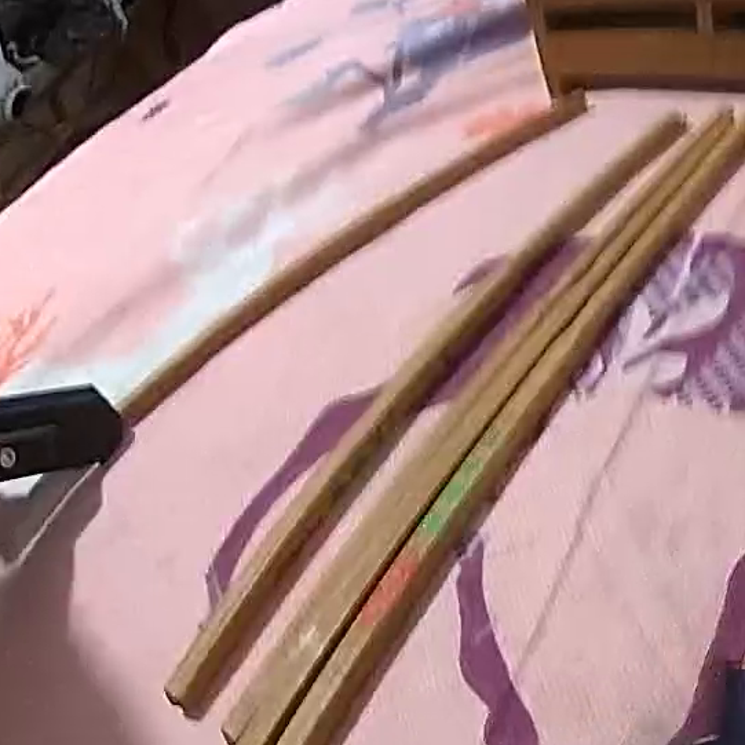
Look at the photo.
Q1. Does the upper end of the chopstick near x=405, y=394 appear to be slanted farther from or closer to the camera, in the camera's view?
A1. farther from the camera

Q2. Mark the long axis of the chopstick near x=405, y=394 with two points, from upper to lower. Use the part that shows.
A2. x=676, y=113 and x=175, y=704

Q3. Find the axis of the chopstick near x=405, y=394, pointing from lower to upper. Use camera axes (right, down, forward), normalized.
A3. (0.63, -0.68, 0.36)

